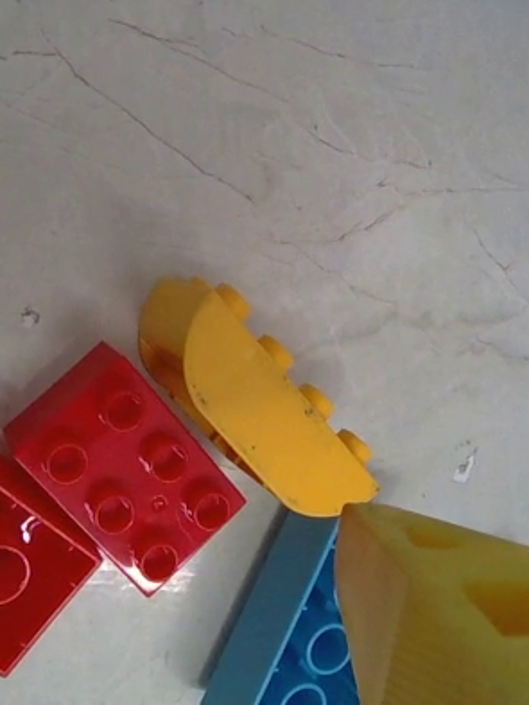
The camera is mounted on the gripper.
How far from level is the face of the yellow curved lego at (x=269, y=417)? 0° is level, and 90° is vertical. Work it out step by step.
Normal (right, down, forward): x=0.45, y=0.17, z=-0.88
Up: x=0.45, y=0.19, z=-0.87
Result: 1°

